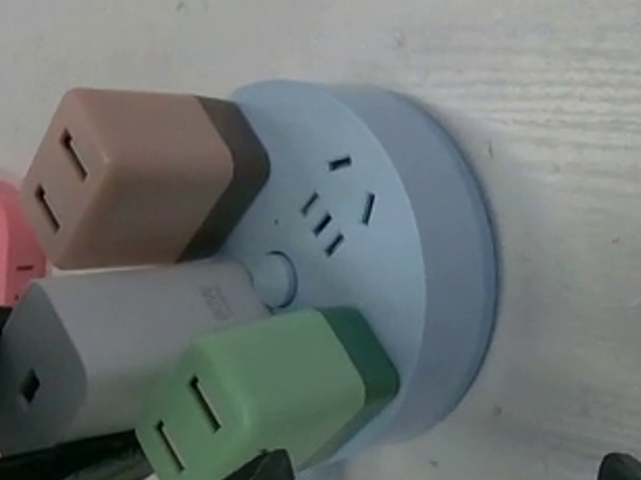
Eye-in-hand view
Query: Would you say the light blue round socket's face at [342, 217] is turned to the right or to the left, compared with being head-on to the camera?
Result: Left.
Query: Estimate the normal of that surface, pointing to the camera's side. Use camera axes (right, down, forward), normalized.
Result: [-0.66, 0.02, -0.75]
